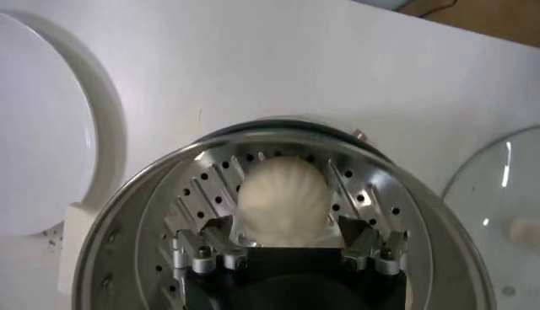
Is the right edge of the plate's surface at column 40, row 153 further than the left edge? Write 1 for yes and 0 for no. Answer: 0
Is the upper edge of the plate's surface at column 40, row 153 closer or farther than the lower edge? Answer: Closer.
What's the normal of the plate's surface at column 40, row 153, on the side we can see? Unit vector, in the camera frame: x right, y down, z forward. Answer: x=-0.13, y=0.20, z=-0.97
